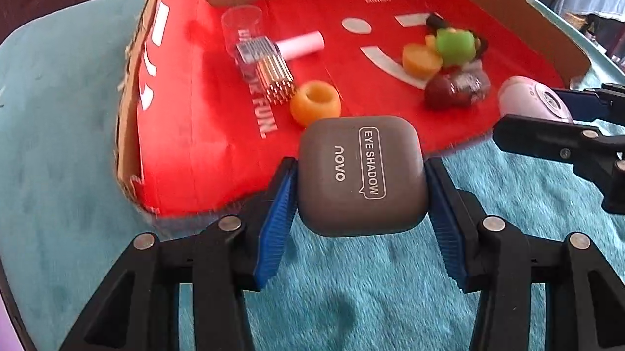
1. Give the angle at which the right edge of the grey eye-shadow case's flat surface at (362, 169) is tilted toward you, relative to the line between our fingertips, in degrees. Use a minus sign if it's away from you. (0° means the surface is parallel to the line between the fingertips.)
-3
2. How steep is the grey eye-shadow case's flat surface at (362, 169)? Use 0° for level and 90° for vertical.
7 degrees
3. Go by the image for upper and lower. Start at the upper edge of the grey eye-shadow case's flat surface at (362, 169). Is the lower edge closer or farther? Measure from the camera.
Closer
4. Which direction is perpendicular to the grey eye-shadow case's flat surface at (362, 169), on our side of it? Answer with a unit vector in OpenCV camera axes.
x=-0.07, y=-0.41, z=-0.91
